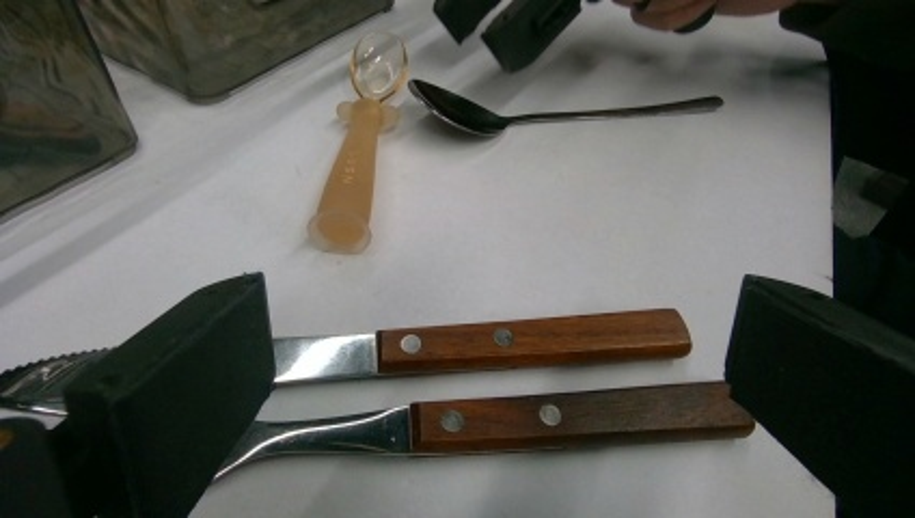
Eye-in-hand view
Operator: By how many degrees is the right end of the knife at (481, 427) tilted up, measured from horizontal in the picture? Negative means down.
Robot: 4
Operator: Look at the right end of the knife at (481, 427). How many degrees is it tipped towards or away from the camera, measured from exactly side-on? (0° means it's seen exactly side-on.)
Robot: Away from the camera by 10°.
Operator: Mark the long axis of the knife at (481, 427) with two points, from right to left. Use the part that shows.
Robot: (750, 407) and (220, 444)
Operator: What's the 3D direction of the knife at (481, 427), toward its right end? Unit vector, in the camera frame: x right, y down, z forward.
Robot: [0.99, -0.03, 0.10]
